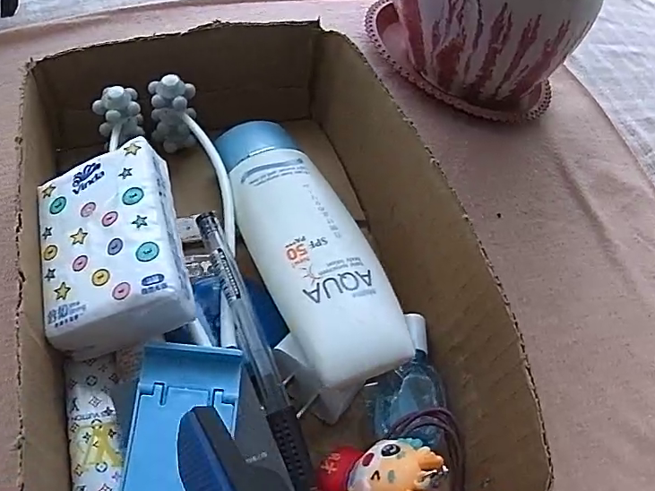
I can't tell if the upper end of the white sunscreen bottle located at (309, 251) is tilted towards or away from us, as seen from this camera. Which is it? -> away from us
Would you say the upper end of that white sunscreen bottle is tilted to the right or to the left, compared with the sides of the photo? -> to the left
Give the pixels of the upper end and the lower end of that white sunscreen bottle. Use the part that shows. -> (234, 125) and (372, 381)
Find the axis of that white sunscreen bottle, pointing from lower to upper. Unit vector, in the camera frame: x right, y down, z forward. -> (-0.41, -0.69, 0.60)
